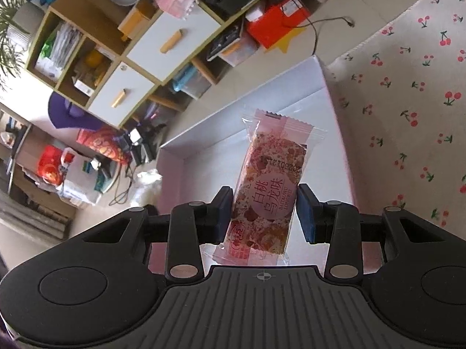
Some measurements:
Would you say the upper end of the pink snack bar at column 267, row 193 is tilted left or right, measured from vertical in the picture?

right

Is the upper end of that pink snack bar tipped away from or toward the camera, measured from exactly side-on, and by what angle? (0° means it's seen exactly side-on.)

away from the camera by 9°

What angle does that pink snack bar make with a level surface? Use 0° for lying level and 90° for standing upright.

2°

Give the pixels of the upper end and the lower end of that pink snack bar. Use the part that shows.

column 285, row 116 and column 248, row 269

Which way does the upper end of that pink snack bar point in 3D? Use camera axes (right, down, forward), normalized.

x=0.26, y=-0.95, z=0.17

